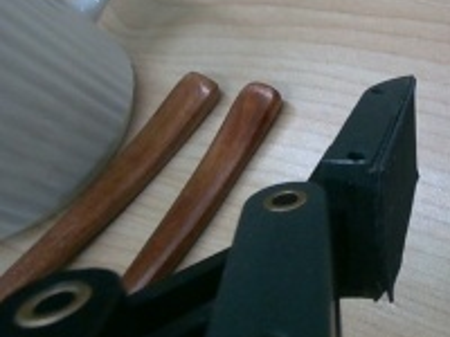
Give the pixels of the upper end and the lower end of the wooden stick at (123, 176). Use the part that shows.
(210, 79) and (8, 300)

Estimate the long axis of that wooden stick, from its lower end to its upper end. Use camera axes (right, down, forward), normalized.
x=0.58, y=-0.81, z=0.03

